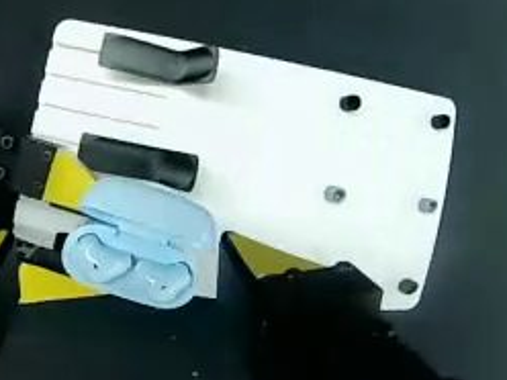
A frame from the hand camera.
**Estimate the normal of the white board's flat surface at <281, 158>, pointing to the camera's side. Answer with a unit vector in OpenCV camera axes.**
[0.23, 0.10, -0.97]

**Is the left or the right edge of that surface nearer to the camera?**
left

